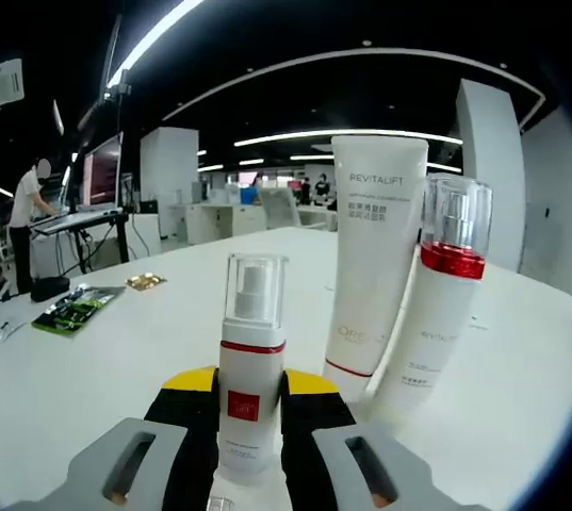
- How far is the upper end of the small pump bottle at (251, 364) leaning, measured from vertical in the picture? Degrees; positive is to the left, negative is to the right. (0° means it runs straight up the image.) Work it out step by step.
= Ends: upper (257, 255); lower (244, 472)
Result: -3
